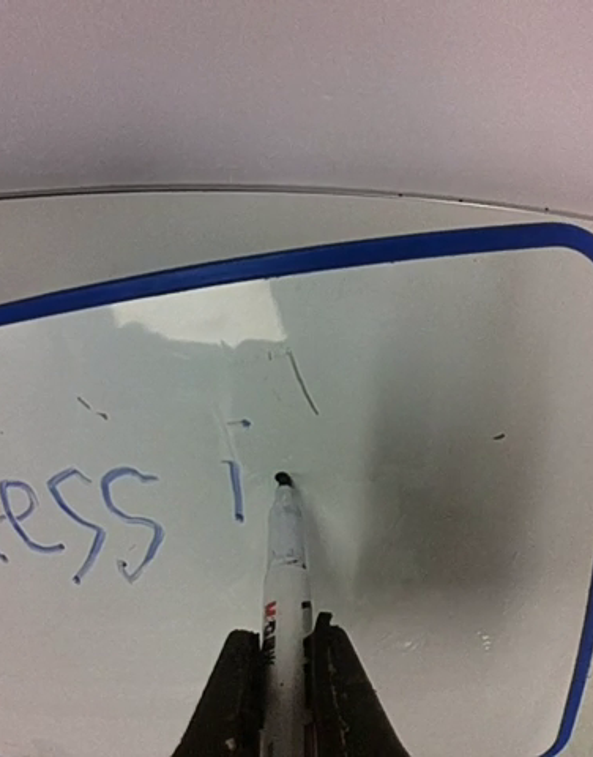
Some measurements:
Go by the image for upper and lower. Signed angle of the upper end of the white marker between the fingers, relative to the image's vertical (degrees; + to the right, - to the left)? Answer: 2
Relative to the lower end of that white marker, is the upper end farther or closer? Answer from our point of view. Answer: Farther.
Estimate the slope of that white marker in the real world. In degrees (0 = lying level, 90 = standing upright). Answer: 35 degrees.
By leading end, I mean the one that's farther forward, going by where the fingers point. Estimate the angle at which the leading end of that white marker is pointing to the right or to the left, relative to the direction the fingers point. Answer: Right by 1 degree.
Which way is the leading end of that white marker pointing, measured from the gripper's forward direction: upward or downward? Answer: Down.
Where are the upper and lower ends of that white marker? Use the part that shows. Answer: (290,473) and (281,756)
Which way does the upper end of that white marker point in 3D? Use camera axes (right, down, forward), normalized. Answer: x=0.00, y=-0.23, z=0.97
